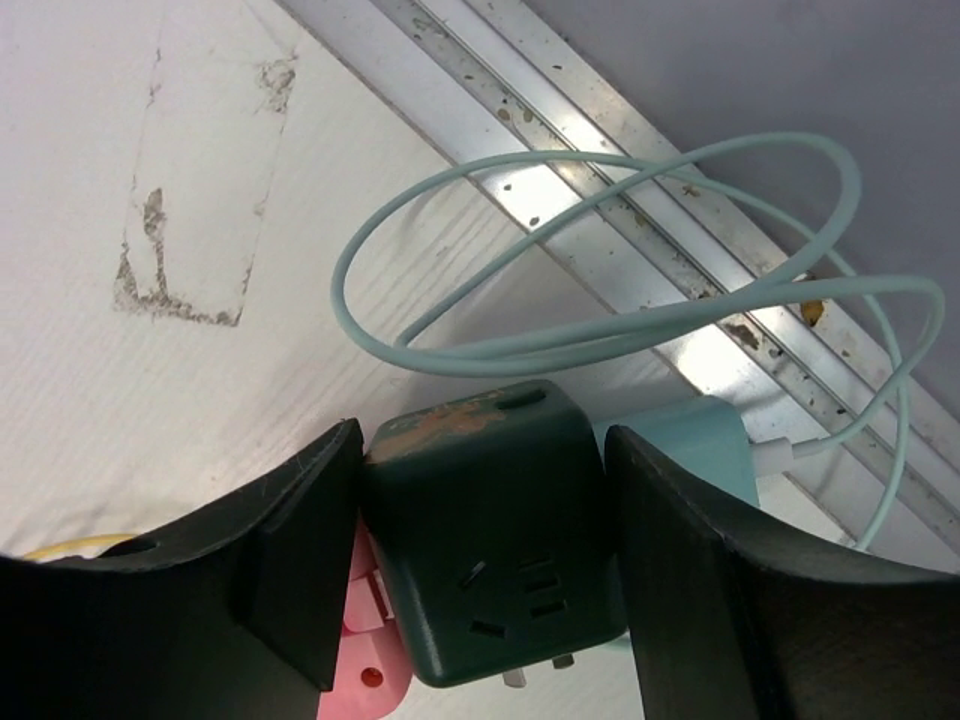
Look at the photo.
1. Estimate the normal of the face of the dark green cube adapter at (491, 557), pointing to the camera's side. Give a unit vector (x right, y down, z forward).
x=0.05, y=0.12, z=-0.99
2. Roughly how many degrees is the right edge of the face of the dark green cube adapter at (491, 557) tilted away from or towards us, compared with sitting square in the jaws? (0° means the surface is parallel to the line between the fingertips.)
4° away
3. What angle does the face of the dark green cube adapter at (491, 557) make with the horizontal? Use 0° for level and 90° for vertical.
9°
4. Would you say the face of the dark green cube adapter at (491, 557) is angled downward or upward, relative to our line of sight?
Down
